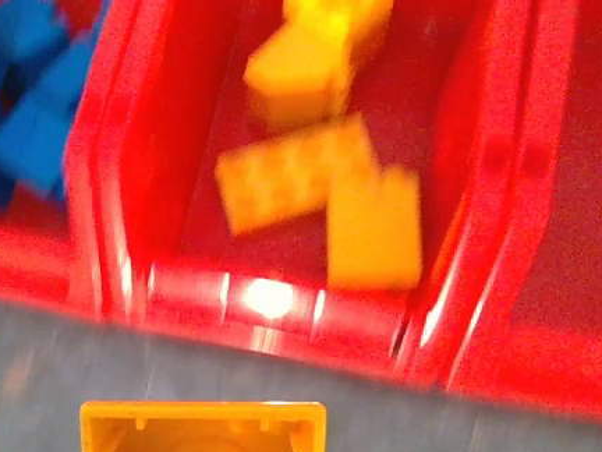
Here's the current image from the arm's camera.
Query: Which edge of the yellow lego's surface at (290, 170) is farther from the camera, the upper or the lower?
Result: Upper.
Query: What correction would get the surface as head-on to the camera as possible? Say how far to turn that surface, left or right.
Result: 0°.
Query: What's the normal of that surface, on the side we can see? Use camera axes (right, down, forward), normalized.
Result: x=0.02, y=-0.35, z=-0.94
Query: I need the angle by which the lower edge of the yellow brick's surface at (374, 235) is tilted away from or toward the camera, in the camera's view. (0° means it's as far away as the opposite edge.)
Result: 23° toward.
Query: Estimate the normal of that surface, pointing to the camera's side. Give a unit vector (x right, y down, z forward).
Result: x=0.00, y=-0.40, z=-0.91
